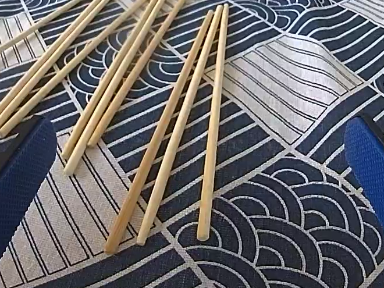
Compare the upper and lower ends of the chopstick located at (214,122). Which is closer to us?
lower
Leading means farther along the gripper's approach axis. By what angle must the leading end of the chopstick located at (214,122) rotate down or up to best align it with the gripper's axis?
turn it down by 17 degrees
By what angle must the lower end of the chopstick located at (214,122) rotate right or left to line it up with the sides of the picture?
turn it right by 6 degrees
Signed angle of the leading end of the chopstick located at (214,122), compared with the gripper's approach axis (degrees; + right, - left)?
7
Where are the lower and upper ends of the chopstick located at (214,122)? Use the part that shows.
(201,240) and (225,3)
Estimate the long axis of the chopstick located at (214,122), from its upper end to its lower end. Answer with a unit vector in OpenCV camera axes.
(-0.12, 0.78, -0.61)
